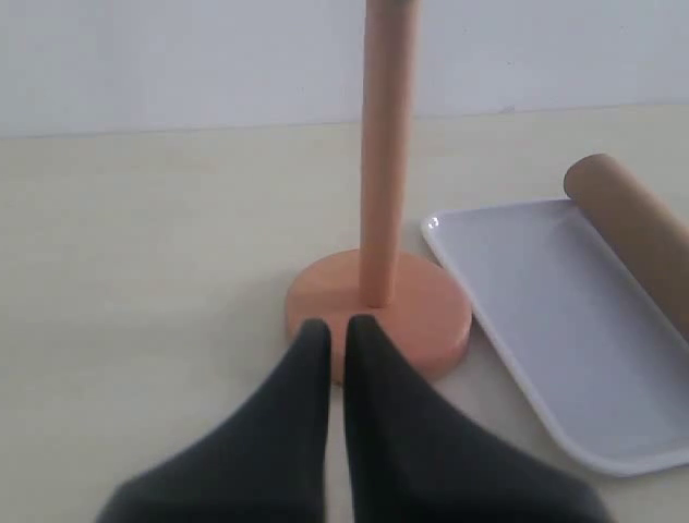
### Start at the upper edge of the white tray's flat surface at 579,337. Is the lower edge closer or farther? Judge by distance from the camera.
Closer.

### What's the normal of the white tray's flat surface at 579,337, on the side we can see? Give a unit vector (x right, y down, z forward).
(0.02, -0.80, -0.61)

